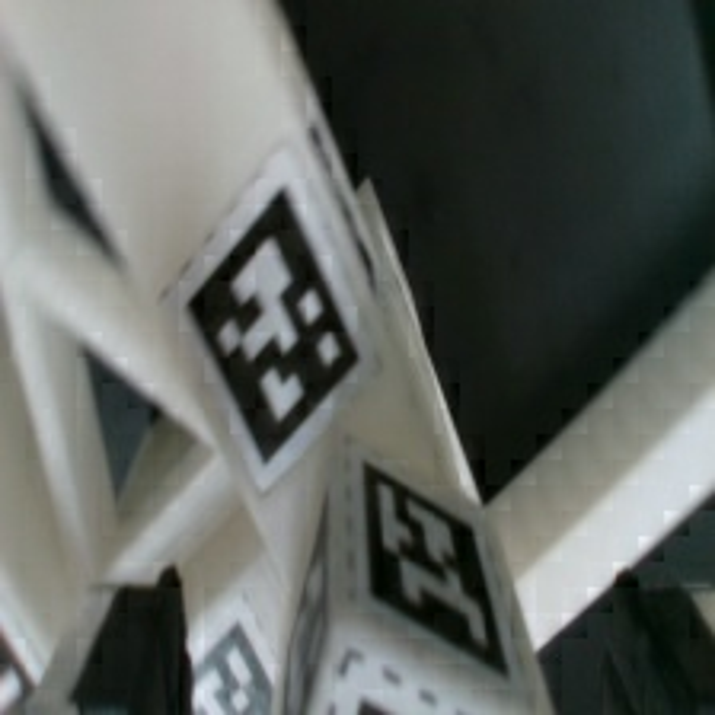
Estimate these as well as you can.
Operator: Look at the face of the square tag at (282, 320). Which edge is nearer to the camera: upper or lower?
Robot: the upper edge
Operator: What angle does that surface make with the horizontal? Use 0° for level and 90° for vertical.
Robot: 4°
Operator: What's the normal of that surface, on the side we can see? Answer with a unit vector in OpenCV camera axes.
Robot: [0.01, 0.32, -0.95]
